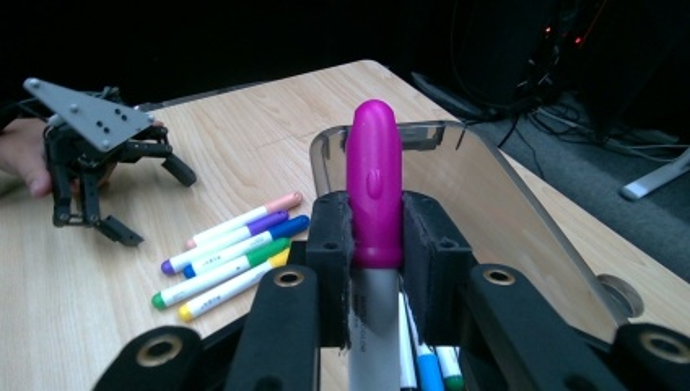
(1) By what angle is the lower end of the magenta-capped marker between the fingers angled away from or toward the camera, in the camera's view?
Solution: 13° toward.
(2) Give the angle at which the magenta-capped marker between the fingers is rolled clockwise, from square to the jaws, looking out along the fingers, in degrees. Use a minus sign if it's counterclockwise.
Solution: -1
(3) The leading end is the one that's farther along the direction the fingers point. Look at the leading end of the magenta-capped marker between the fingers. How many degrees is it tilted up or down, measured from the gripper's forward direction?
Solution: 61° up.
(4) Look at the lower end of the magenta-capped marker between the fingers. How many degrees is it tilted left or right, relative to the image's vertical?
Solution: 1° right.
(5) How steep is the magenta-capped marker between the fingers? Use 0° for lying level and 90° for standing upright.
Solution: 32°.
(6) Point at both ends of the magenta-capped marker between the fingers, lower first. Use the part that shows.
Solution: (378, 268) and (374, 99)
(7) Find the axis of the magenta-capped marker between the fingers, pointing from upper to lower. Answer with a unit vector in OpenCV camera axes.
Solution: (0.01, 0.98, -0.19)
